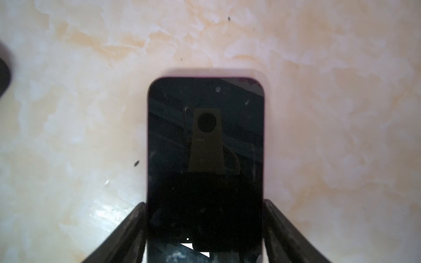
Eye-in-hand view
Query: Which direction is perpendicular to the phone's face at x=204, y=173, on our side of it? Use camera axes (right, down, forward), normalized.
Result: x=0.05, y=0.05, z=-1.00
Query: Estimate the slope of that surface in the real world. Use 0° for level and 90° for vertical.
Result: 1 deg.
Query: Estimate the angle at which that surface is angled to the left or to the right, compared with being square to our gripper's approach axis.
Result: 0 deg.
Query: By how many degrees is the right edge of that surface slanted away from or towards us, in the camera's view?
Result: Away by 1 deg.
